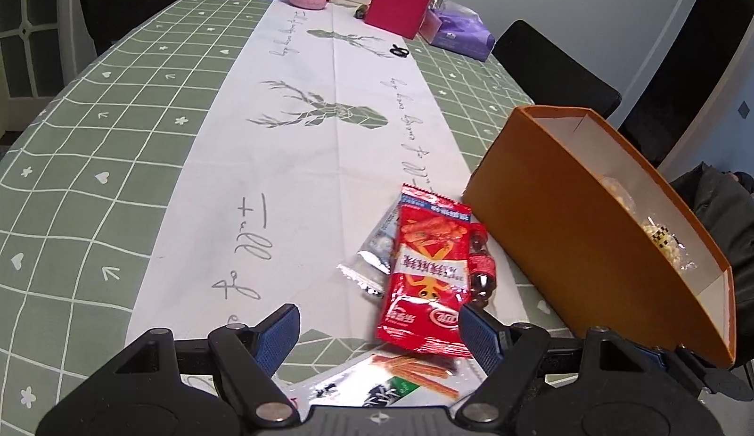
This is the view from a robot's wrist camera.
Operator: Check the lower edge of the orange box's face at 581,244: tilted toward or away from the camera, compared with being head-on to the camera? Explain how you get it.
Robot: Normal (right, down, forward): (-0.78, 0.25, -0.58)
Result: Away from the camera.
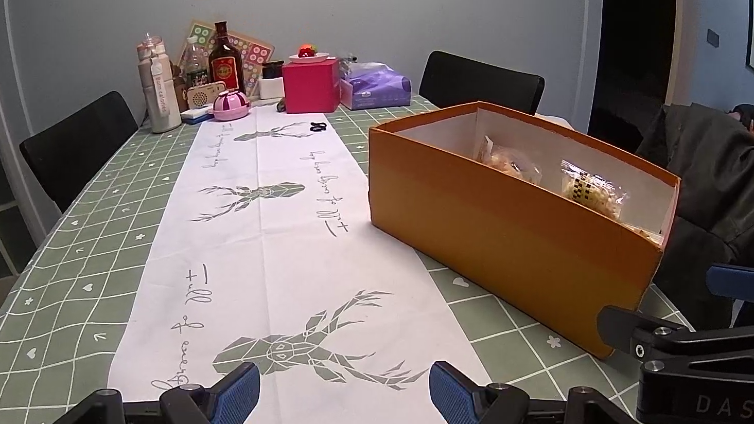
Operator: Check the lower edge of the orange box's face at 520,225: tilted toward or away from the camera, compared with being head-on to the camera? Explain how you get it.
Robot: Normal (right, down, forward): (-0.71, 0.33, -0.63)
Result: Away from the camera.
